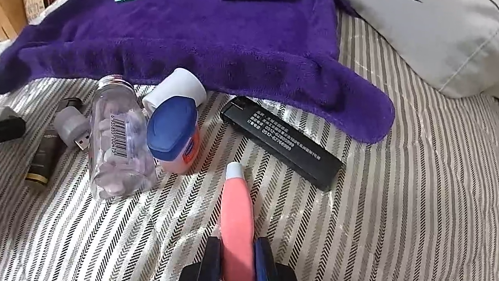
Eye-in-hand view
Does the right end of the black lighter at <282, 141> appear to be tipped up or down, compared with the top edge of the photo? down
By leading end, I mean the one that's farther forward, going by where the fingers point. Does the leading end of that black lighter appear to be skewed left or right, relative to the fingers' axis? left
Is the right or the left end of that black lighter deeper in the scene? left
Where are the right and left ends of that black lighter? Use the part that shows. <337, 182> and <226, 102>
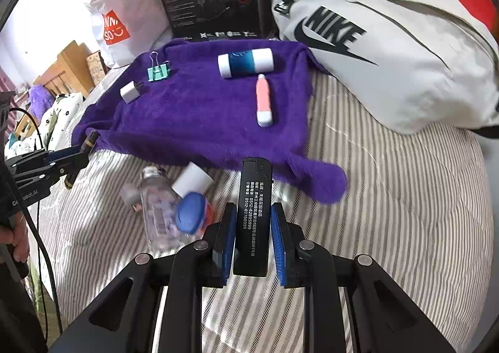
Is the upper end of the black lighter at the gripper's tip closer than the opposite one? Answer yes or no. no
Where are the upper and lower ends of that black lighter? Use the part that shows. <258, 157> and <250, 276>
